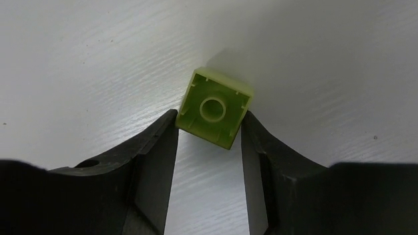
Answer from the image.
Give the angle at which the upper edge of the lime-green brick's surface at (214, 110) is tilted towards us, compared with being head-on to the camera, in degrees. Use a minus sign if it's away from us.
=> 12
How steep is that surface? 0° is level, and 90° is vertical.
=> 5 degrees
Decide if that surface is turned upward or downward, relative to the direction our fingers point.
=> upward
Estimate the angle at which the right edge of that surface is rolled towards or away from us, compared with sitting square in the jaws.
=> 5 degrees towards us
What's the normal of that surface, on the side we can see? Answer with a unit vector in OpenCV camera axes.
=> x=-0.13, y=0.23, z=-0.96
